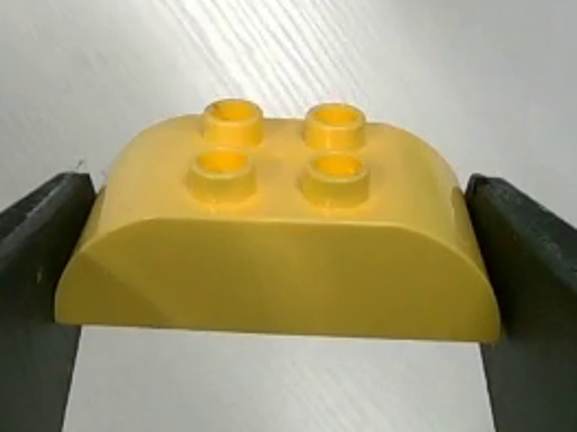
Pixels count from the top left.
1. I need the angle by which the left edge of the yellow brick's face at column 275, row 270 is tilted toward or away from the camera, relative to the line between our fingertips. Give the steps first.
Normal (right, down, forward): x=-0.04, y=0.53, z=-0.85
Line between the fingertips: x=1.00, y=-0.01, z=-0.01
Result: 2 degrees away from the camera
